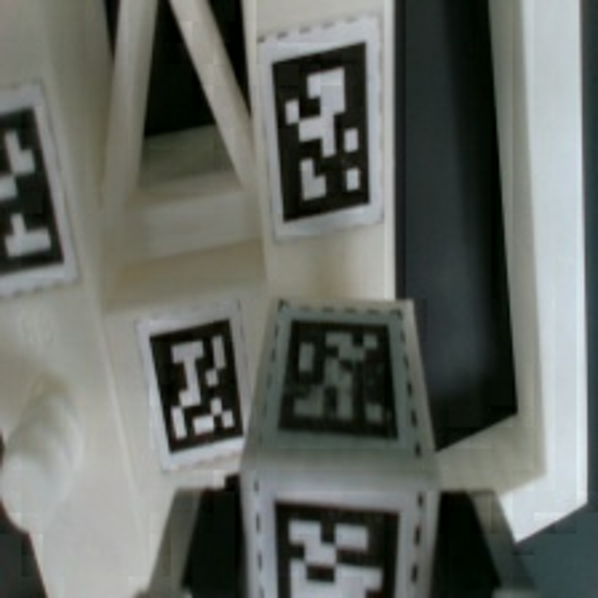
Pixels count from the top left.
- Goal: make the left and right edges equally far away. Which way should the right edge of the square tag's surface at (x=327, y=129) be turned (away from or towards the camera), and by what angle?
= Turn it 5 degrees towards the camera
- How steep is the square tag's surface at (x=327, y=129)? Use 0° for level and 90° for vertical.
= 2 degrees
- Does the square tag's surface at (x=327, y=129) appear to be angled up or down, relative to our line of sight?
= Down
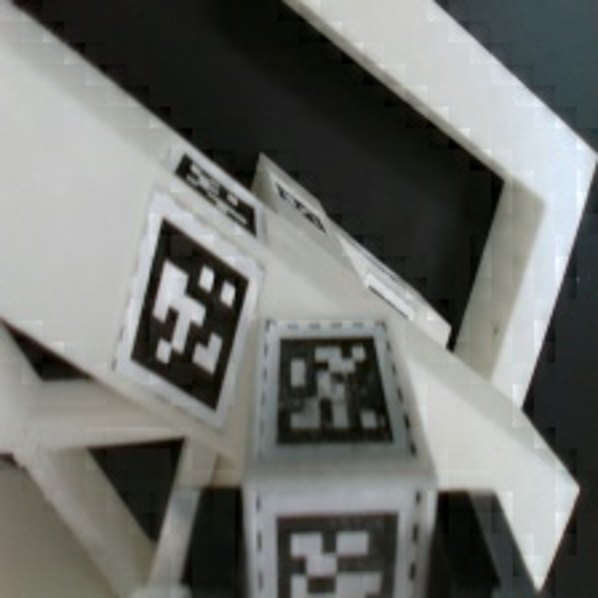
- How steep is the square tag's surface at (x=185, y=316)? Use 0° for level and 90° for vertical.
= 3 degrees
